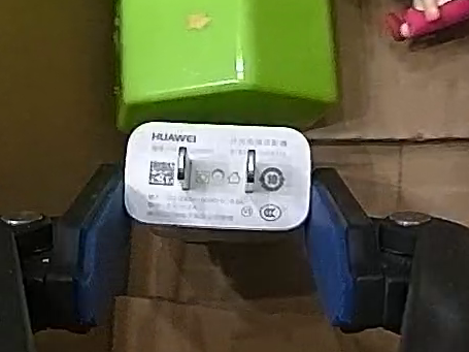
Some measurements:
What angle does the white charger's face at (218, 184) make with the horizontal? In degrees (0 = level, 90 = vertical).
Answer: 21 degrees.
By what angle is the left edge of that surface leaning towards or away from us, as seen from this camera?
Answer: Away by 2 degrees.
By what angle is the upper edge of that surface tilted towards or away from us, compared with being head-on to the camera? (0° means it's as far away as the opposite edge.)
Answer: Away by 6 degrees.
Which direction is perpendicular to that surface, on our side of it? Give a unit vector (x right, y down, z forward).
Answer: (-0.01, -0.12, -0.99)
